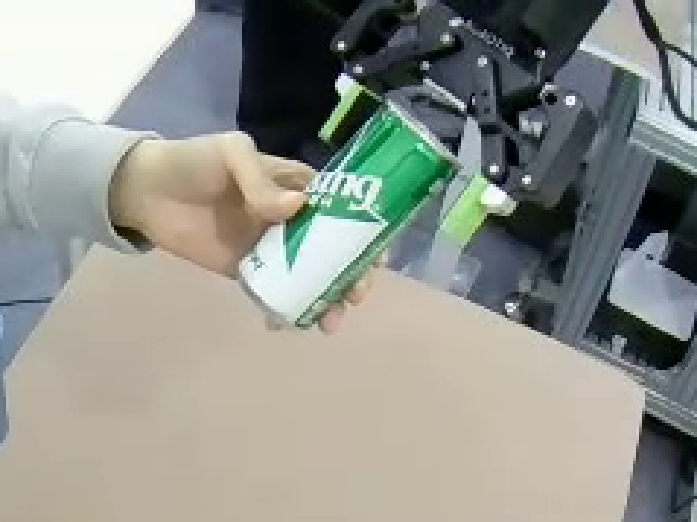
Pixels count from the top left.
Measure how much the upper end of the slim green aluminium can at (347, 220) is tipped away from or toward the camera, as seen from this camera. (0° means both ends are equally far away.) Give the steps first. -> Ends: upper (428, 131); lower (265, 309)
Axis, lower to upper (right, down, forward): (0.68, -0.72, -0.15)
Result: toward by 7°
